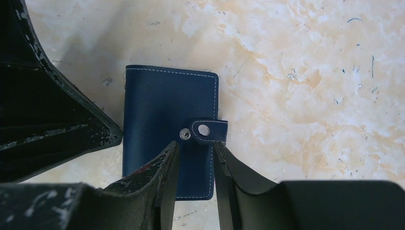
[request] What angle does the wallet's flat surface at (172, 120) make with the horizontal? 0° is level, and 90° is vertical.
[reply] 3°
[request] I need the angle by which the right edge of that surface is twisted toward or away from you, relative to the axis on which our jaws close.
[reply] 8° away
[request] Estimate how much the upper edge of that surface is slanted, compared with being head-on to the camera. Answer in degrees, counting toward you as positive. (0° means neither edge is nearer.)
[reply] -1
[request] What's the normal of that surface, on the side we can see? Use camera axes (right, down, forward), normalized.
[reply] (0.15, -0.04, -0.99)
